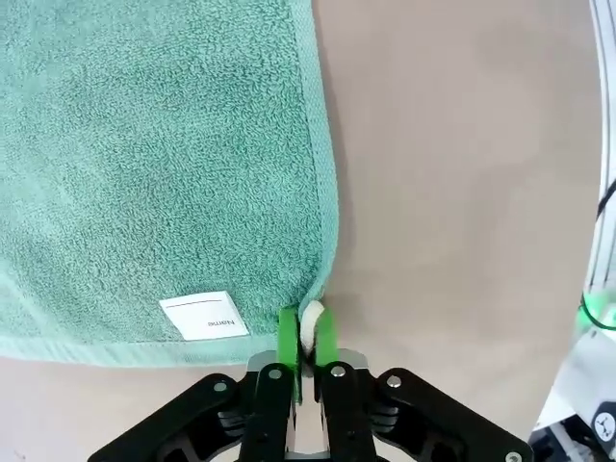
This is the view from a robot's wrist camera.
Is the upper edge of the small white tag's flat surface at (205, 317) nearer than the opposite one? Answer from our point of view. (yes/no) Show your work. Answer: Normal (right, down, forward): (0.02, 0.33, -0.94)
Result: Yes.
